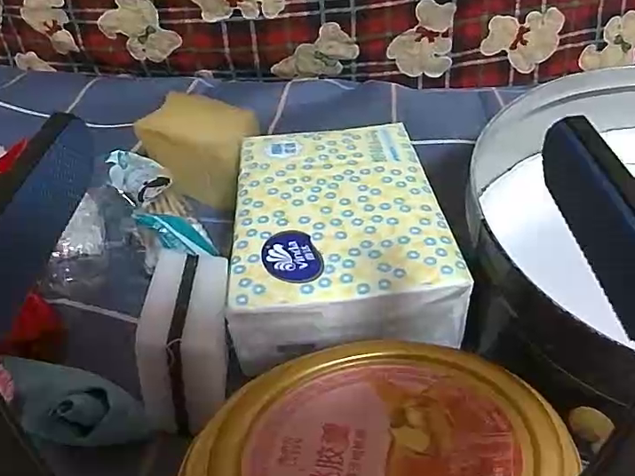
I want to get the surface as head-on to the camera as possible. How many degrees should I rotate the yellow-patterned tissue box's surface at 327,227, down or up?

Turn it down by 48 degrees

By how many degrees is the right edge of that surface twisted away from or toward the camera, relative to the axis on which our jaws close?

Toward by 3 degrees

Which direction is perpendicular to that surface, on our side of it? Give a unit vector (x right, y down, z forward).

(-0.05, -0.73, -0.68)

